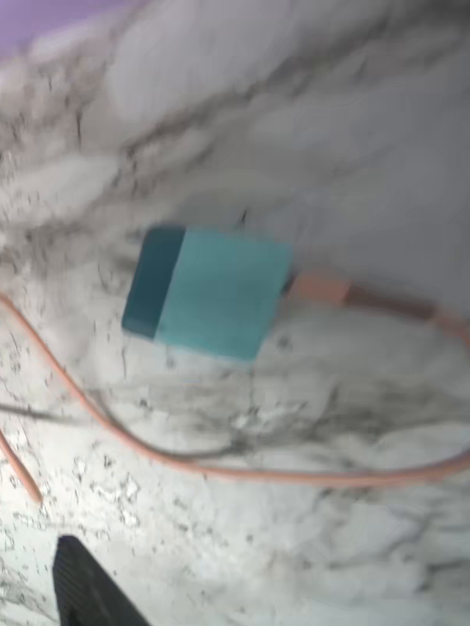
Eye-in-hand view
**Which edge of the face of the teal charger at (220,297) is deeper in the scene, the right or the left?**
the right edge

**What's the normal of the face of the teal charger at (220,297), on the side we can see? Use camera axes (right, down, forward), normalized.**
x=0.17, y=0.06, z=-0.98

